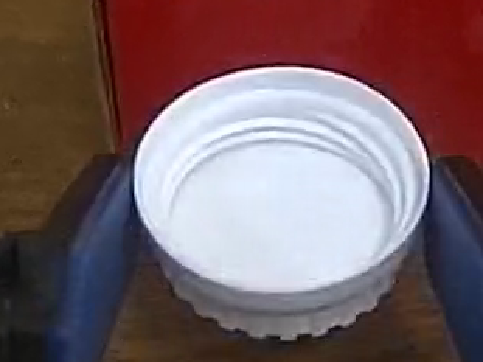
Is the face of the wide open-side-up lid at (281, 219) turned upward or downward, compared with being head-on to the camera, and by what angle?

38° up

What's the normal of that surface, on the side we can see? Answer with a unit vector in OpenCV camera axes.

(-0.02, -0.64, -0.77)

